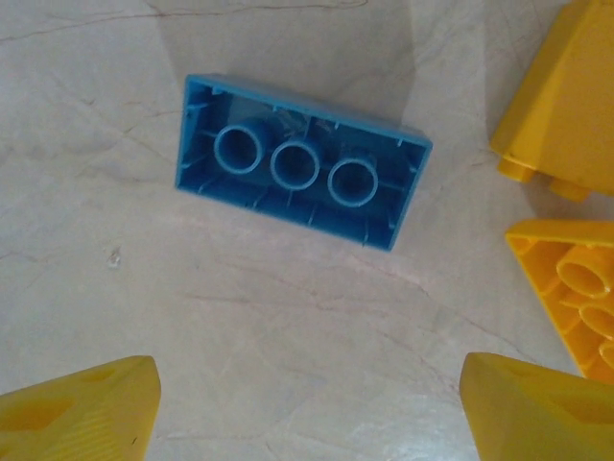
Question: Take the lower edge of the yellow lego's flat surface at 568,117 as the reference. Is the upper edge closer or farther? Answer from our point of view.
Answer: Closer

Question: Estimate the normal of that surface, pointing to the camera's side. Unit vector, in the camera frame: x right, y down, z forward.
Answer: [-0.19, 0.39, -0.90]

